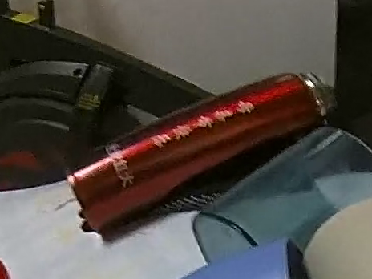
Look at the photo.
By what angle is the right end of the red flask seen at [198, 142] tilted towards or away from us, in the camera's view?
8° away
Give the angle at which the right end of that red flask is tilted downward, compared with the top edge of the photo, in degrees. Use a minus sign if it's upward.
-27
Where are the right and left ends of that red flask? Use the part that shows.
[325, 84] and [77, 212]
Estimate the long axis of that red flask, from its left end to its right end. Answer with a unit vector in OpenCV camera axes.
x=0.88, y=-0.47, z=0.11
